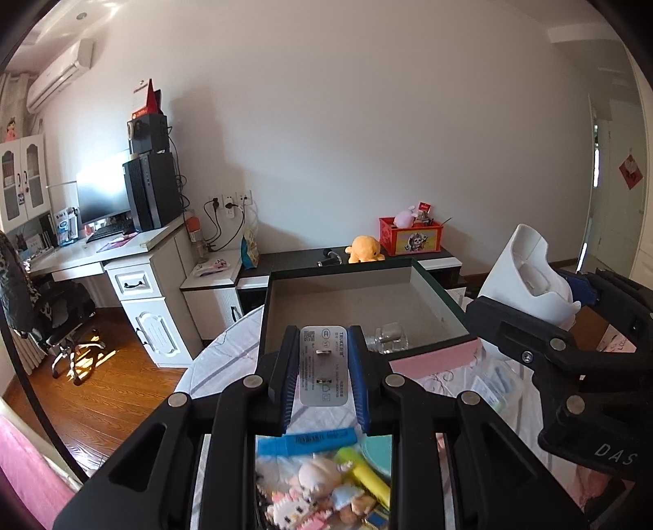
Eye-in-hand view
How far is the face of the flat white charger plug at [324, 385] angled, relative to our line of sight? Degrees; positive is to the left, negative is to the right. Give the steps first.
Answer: Normal (right, down, forward): x=-0.06, y=0.02, z=-1.00
Result: 4
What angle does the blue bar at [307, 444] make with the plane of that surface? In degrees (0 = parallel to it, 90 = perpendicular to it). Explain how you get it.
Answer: Ends: left [255, 448]; right [357, 434]
Axis, right to left (right, down, forward): x=-0.98, y=0.09, z=-0.20
Other normal: x=-0.06, y=0.02, z=-1.00
Result: 15 deg
